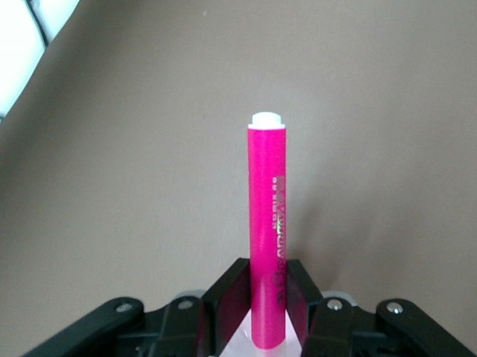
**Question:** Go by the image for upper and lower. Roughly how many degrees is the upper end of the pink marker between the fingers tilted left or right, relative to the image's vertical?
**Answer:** 1° right

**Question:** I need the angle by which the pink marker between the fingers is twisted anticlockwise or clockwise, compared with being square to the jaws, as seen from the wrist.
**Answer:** 2° clockwise

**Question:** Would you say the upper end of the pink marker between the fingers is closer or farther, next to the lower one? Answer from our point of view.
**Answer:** Closer

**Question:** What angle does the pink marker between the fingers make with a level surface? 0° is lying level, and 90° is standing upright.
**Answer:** 15°

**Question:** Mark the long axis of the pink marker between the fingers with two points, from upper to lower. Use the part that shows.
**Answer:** <268, 112> and <265, 348>

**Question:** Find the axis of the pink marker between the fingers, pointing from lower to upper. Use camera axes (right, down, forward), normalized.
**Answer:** [0.00, -0.98, -0.21]

